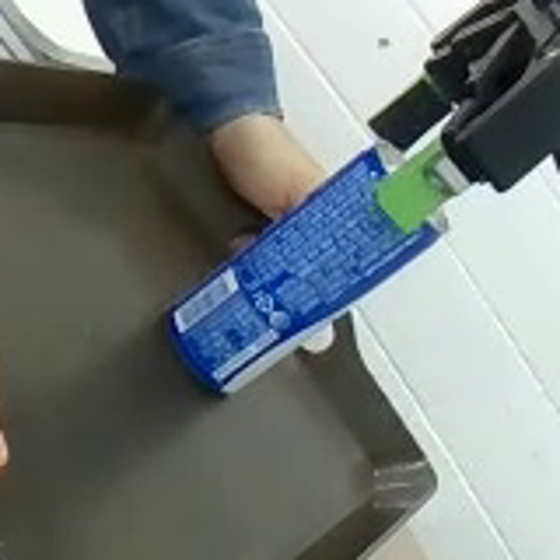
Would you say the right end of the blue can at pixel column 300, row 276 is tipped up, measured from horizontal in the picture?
yes
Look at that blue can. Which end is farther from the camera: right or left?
left
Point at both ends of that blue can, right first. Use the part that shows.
column 415, row 189 and column 185, row 362
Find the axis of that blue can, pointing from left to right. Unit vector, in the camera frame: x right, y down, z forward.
(0.76, -0.57, -0.30)
